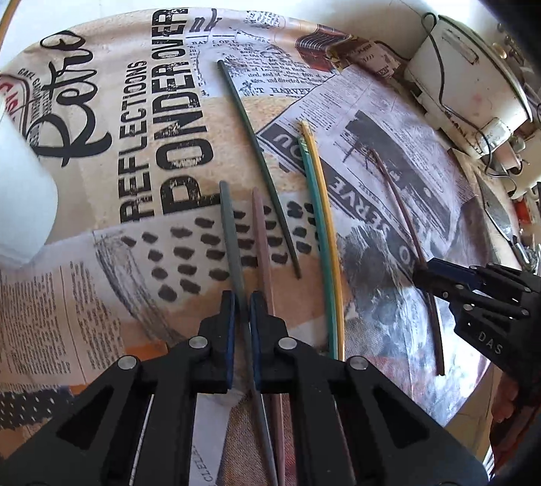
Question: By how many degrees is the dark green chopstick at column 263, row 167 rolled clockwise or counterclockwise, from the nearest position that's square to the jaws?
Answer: 17 deg CCW

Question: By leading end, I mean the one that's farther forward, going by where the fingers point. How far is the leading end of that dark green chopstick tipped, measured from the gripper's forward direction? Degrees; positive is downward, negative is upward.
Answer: -59

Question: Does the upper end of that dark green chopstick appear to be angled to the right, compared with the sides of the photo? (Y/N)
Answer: N

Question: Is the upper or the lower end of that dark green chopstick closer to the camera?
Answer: lower

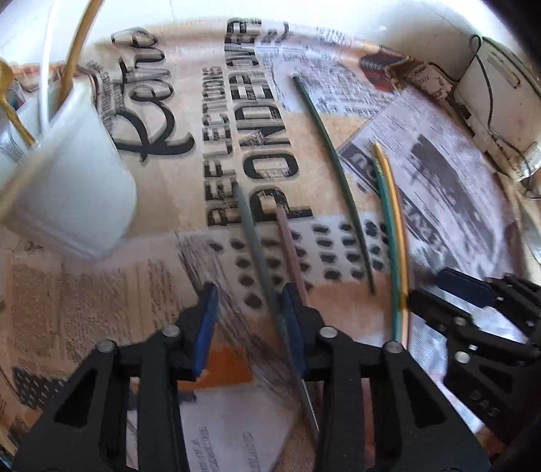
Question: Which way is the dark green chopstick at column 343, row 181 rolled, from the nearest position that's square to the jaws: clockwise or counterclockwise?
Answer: CCW

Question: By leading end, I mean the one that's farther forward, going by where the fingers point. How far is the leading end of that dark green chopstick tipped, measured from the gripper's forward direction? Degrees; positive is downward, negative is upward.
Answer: -55

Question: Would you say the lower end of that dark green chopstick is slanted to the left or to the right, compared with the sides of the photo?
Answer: right

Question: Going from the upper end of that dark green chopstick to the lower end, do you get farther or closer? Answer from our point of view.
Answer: closer

